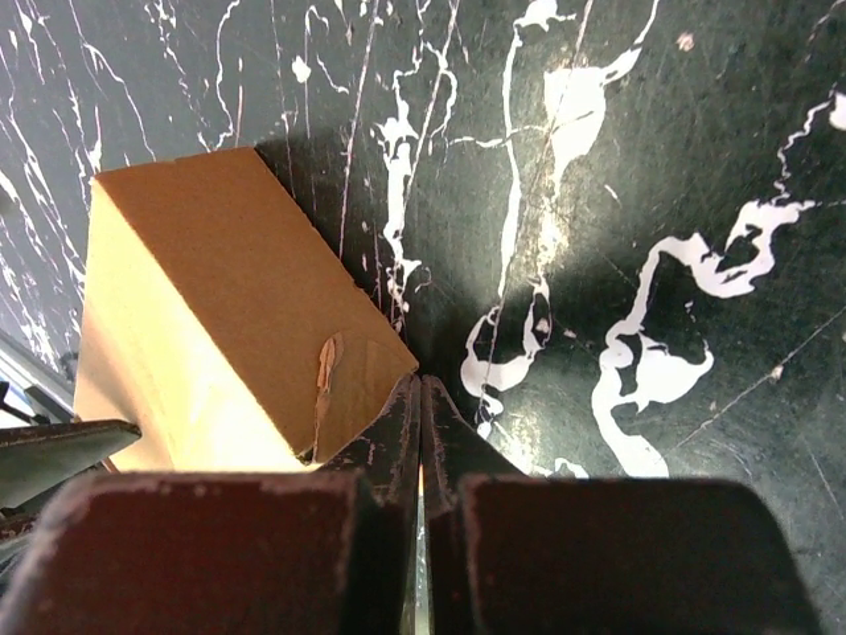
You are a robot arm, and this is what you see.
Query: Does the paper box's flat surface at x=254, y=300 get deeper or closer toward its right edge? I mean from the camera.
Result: Deeper.
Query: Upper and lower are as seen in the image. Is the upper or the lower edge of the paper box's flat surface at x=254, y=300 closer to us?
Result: Lower.
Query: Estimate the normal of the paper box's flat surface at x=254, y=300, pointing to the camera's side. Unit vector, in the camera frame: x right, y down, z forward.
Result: (0.52, -0.48, -0.70)
